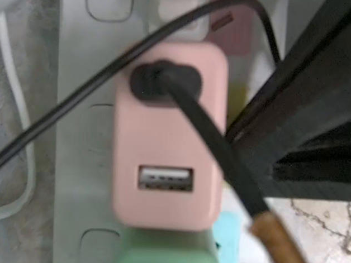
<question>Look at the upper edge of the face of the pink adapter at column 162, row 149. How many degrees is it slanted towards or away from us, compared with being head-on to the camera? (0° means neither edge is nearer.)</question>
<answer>5° towards.</answer>
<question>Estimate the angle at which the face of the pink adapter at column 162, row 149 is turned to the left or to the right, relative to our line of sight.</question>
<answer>3° left.</answer>
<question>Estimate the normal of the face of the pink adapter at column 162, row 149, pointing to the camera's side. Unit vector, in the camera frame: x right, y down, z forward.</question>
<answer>x=-0.03, y=0.05, z=-1.00</answer>
